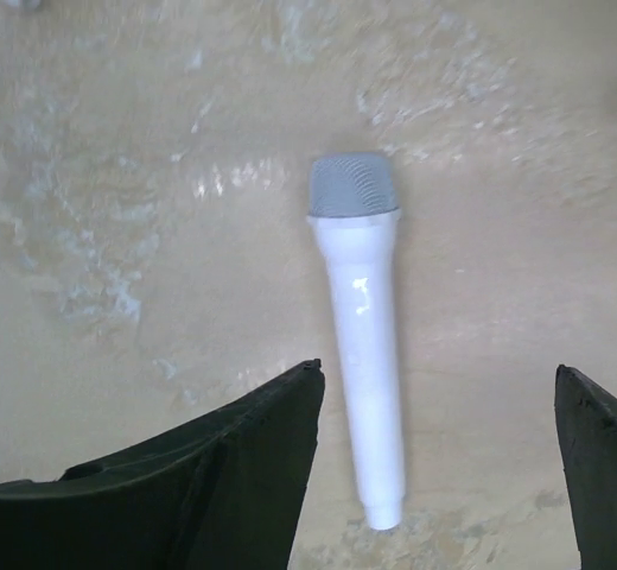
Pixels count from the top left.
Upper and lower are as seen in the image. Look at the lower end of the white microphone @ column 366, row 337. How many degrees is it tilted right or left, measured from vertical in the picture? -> right by 6°
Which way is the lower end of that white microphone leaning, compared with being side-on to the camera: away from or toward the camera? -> away
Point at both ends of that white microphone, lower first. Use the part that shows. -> column 388, row 529 and column 346, row 154
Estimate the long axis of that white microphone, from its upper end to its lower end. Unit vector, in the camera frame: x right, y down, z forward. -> [0.13, 0.95, 0.29]
